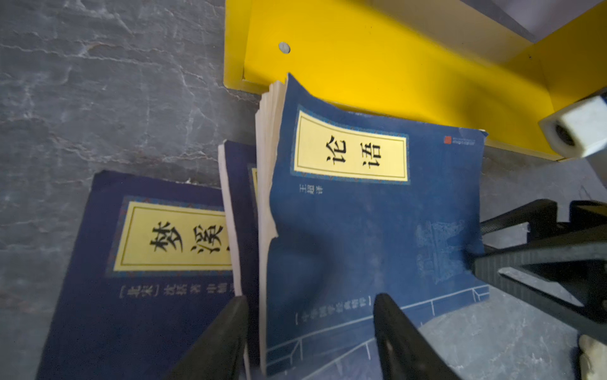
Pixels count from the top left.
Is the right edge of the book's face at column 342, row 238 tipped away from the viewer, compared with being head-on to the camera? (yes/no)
yes
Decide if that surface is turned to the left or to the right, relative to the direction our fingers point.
to the right
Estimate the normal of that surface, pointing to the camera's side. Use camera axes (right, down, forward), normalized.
x=0.44, y=-0.16, z=-0.88
